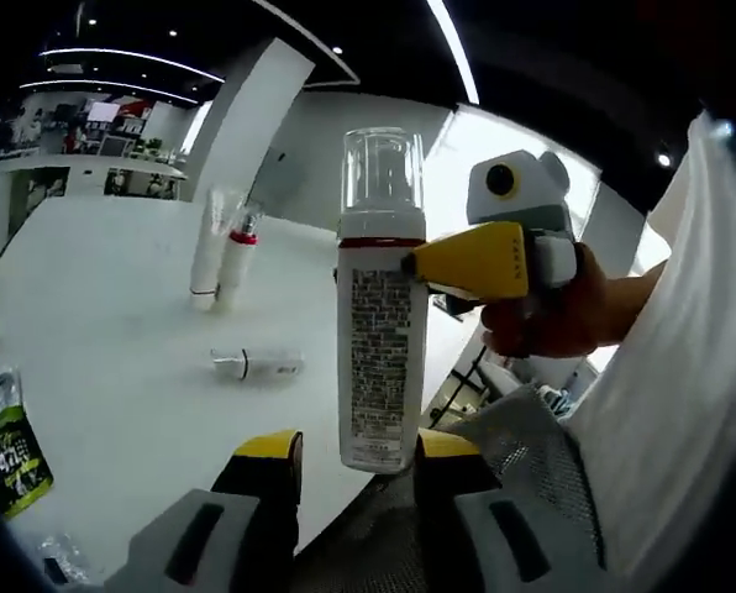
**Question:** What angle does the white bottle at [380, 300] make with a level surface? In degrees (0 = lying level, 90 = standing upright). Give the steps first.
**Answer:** Ends: upper [380, 128]; lower [371, 472]
Axis, lower to upper (right, down, forward): [0.03, -1.00, 0.01]
Up: [0.43, -0.85, -0.29]
Result: 60 degrees

